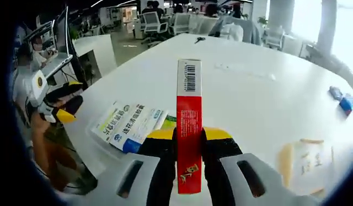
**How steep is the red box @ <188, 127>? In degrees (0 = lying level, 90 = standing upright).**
40°.

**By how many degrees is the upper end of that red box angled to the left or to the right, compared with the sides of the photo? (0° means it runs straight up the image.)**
1° right.

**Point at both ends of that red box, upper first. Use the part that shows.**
<189, 59> and <188, 194>

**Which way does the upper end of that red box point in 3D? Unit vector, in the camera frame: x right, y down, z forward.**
x=0.03, y=-1.00, z=0.07

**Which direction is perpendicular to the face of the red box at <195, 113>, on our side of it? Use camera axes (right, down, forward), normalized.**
x=0.00, y=-0.07, z=-1.00

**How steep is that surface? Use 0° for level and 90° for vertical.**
41°.

